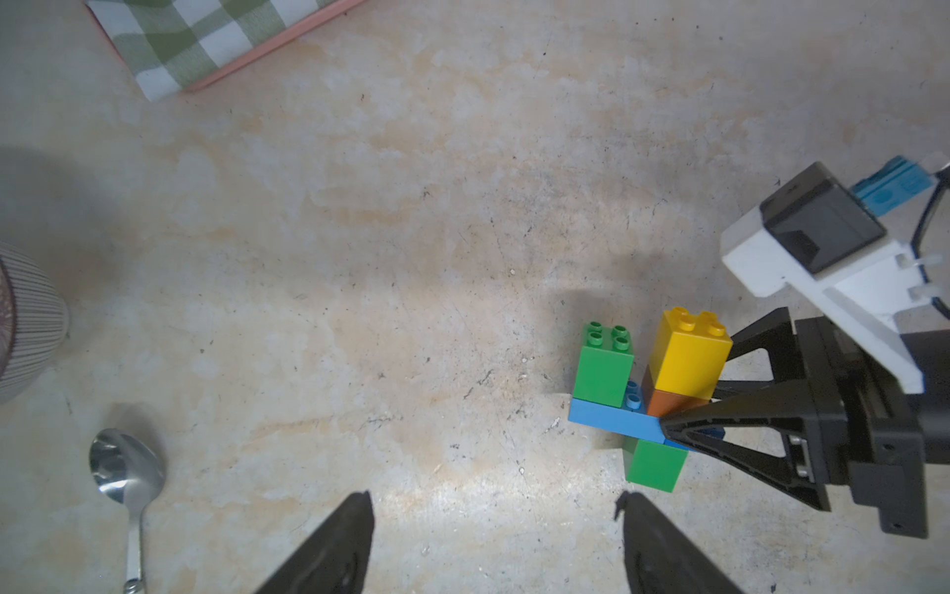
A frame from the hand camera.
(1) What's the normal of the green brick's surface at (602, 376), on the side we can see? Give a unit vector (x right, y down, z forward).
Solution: (-0.25, 0.23, -0.94)
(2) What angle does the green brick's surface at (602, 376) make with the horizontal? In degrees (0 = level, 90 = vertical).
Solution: 25°
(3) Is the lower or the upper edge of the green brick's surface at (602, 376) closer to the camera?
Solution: Upper
